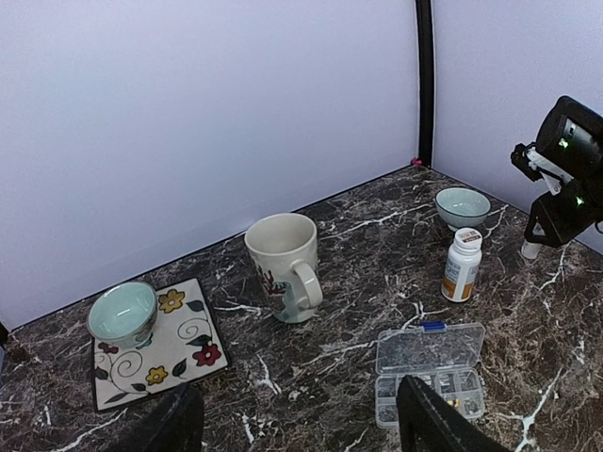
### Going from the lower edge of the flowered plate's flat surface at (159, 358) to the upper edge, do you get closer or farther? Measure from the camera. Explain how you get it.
Normal (right, down, forward): x=-0.12, y=-0.83, z=-0.54
Result: Farther.

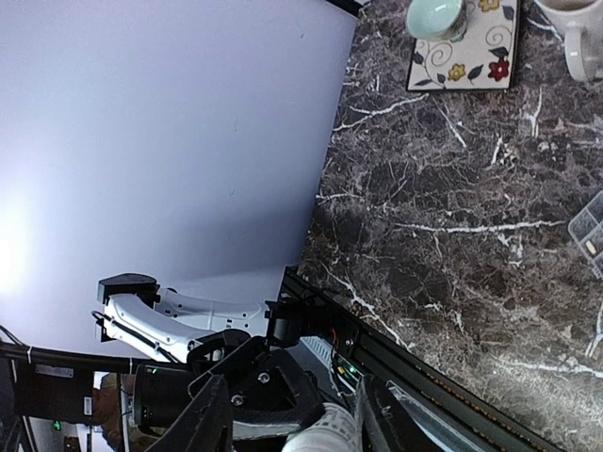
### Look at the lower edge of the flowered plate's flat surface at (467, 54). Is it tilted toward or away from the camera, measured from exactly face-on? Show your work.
Normal (right, down, forward): x=-0.84, y=-0.17, z=-0.52
Result: Toward.

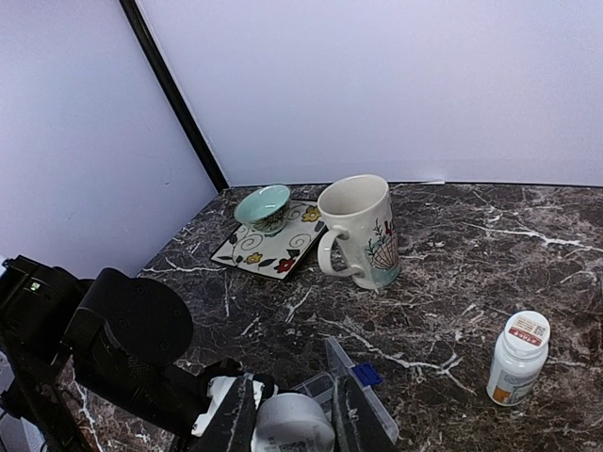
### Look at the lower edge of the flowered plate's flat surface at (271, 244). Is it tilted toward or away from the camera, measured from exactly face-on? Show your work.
Normal (right, down, forward): x=-0.33, y=-0.77, z=-0.54
Result: Toward.

